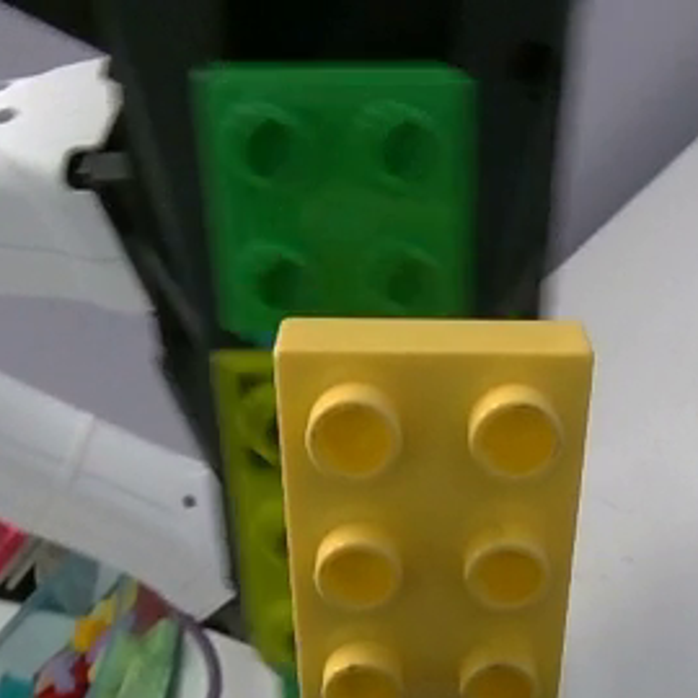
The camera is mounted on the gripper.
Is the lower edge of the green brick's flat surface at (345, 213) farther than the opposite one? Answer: Yes.
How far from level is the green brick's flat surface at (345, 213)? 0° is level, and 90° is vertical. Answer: 77 deg.
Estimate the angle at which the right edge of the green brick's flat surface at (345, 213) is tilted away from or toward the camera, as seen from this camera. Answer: 2 deg toward the camera.
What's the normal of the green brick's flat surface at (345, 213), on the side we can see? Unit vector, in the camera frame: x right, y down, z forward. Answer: (-0.04, 0.29, -0.96)
